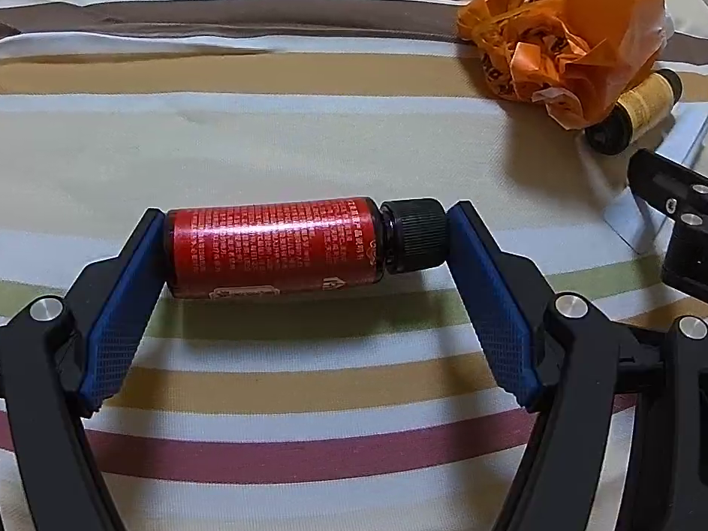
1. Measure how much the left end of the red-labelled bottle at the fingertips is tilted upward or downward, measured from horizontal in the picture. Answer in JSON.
{"direction": "down", "degrees": 5}
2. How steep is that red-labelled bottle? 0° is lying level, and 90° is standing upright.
2 degrees
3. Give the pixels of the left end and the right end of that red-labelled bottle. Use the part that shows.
<164, 256> and <448, 231>
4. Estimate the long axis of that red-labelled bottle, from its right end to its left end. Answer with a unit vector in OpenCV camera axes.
(-0.98, 0.11, -0.17)
